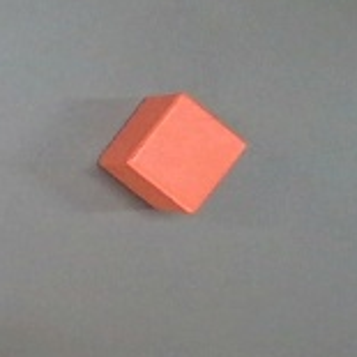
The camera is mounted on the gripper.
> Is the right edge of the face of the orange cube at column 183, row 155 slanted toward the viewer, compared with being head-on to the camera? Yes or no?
No.
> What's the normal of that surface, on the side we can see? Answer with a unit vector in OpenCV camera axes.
[0.42, 0.06, -0.90]
